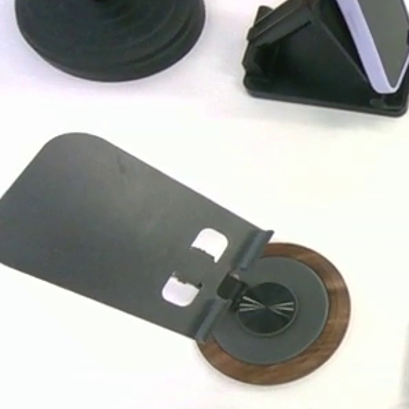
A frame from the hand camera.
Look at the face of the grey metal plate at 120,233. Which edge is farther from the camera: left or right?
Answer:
right
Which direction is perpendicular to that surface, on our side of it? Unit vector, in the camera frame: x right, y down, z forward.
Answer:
x=0.33, y=0.01, z=-0.95
